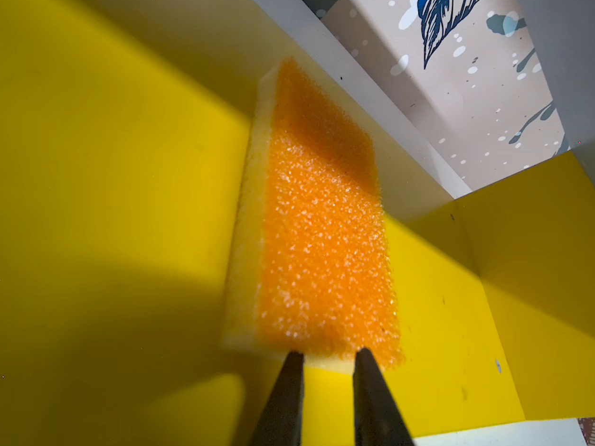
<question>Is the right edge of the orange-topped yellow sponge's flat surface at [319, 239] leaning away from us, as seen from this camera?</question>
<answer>Yes</answer>
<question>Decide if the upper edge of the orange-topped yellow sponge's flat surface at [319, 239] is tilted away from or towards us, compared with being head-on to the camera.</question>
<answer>Away</answer>
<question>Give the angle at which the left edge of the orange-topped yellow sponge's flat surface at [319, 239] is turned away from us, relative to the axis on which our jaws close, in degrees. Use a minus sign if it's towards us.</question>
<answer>-46</answer>
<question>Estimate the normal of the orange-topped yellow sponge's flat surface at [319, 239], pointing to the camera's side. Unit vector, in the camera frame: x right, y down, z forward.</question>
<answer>x=0.66, y=-0.32, z=-0.68</answer>
